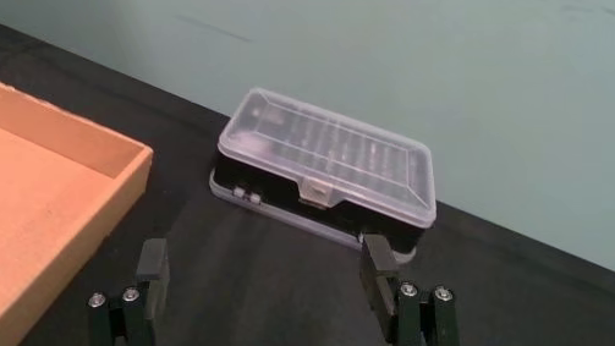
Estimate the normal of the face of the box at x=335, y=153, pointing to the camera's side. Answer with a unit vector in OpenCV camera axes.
x=0.29, y=-0.74, z=-0.61
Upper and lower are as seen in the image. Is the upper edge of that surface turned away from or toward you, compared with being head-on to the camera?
Away from me
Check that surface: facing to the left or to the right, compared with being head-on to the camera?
To the right
